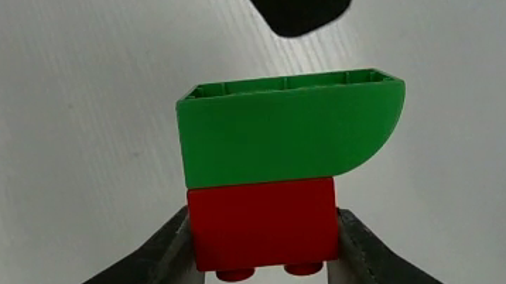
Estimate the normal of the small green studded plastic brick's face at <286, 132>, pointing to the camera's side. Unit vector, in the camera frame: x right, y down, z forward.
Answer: [0.00, 0.25, -0.97]
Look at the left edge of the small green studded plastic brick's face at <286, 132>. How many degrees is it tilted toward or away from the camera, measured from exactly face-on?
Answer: toward the camera by 3°
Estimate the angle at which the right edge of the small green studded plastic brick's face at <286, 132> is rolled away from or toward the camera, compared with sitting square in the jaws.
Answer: away from the camera by 2°
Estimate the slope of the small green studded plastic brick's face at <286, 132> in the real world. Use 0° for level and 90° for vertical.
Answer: 23°
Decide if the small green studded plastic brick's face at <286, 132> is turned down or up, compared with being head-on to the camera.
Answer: down
